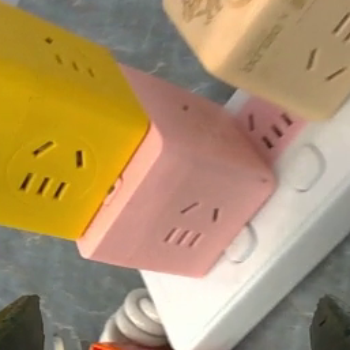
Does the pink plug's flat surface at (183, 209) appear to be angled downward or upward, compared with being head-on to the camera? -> downward
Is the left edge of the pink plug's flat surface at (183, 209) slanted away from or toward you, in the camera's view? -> toward me
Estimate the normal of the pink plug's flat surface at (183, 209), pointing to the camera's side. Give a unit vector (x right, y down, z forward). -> x=0.37, y=0.60, z=-0.71
